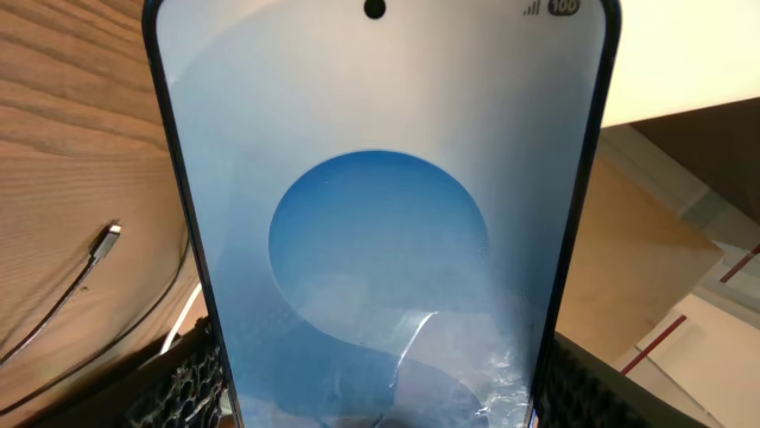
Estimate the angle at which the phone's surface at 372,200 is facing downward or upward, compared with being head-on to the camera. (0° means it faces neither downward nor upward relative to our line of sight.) Downward by 20°.
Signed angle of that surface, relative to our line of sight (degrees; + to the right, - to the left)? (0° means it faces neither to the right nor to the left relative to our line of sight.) -3
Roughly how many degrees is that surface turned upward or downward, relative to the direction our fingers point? Upward by 4°.
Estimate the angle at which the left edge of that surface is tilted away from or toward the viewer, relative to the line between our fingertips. Away from the viewer by 1°.
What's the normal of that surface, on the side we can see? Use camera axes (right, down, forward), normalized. (-0.03, 0.38, -0.93)
